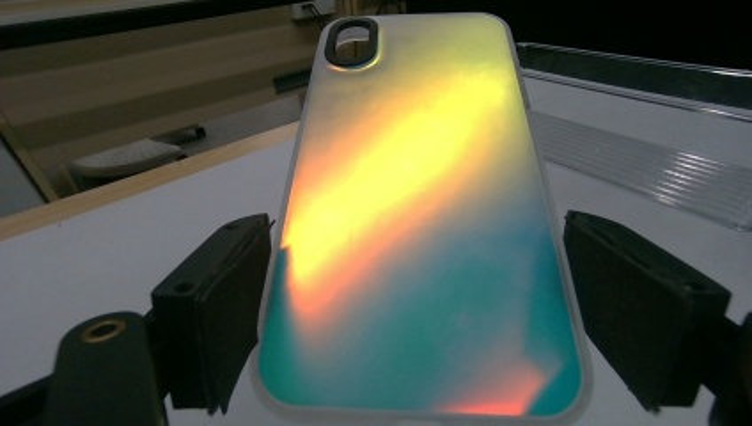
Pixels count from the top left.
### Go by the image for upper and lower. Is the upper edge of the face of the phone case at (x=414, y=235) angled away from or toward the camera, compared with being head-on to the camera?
Away from the camera

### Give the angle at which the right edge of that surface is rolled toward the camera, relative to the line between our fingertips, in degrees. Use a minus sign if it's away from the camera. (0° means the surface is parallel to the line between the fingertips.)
3

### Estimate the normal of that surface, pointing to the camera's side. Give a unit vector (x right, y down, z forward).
[-0.06, -0.53, -0.85]

